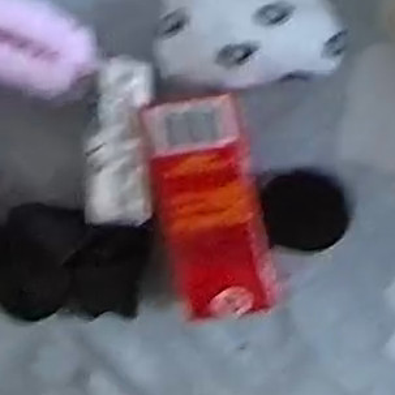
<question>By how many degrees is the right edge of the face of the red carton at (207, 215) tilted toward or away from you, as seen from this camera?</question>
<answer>Toward me by 4°.</answer>
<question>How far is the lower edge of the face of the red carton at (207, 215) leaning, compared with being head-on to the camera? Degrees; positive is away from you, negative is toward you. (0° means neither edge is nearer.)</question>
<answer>6</answer>
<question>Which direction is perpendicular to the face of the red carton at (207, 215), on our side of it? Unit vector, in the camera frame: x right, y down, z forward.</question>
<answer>[-0.09, 0.07, -0.99]</answer>
